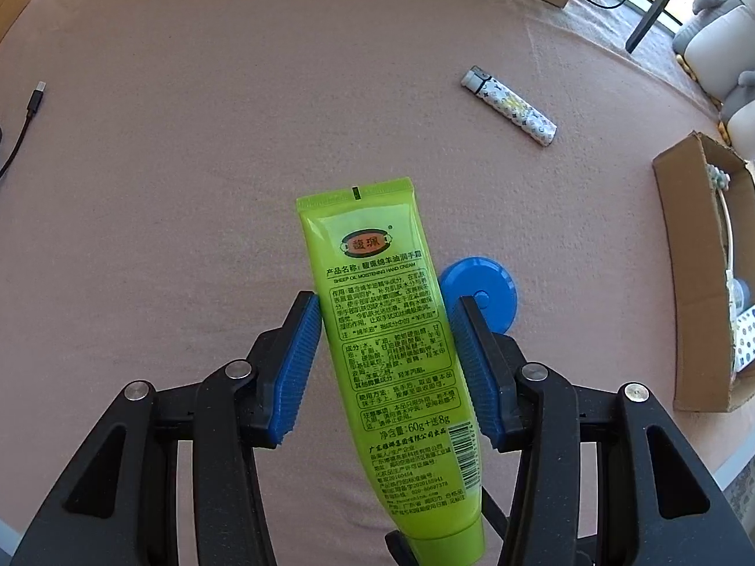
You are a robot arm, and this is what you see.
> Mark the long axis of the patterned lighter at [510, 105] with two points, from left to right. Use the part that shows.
[465, 72] and [553, 141]
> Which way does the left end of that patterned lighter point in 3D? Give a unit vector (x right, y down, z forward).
x=-0.81, y=-0.58, z=-0.09
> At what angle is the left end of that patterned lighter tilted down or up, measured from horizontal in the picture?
38 degrees up
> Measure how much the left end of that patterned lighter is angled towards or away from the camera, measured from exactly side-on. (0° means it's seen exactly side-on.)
6 degrees towards
